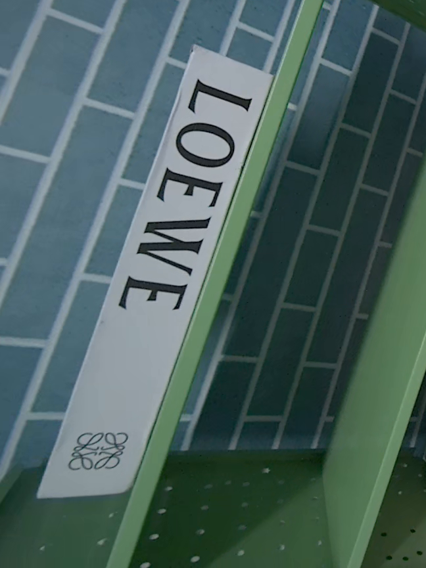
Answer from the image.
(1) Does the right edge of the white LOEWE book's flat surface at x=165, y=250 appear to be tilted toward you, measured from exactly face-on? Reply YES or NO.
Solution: YES
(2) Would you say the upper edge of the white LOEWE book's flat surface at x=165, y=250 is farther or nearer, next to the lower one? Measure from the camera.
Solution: nearer
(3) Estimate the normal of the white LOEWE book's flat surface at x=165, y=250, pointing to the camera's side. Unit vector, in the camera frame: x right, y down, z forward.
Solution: (-0.10, 0.30, -0.95)
